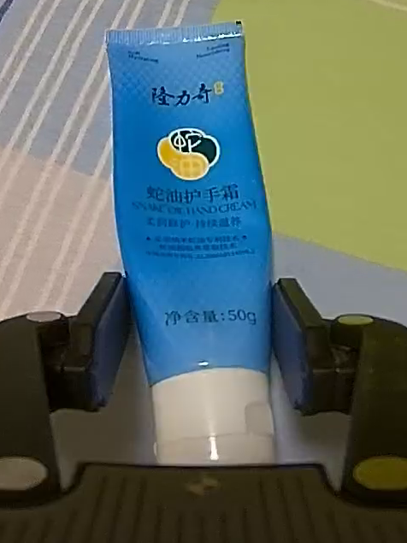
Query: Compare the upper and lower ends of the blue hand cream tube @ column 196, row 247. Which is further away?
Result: Upper.
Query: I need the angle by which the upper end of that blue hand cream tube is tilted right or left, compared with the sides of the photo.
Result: Left by 5°.
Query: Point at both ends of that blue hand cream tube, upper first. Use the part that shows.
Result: column 177, row 25 and column 216, row 468
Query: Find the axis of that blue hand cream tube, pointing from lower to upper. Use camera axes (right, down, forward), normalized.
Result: x=-0.09, y=-0.96, z=0.25
